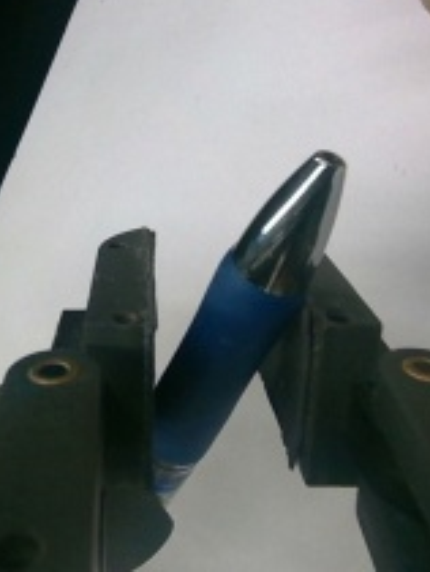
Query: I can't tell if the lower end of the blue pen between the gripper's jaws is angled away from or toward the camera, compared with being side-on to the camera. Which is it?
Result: Away.
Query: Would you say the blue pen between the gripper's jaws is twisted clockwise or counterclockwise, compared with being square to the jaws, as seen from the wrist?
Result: Clockwise.
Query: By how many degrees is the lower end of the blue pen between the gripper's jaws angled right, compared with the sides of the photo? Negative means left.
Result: -29
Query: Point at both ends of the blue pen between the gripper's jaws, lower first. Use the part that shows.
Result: (146,491) and (335,154)
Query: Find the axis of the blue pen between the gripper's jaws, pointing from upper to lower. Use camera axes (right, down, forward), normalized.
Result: [-0.43, 0.82, 0.37]
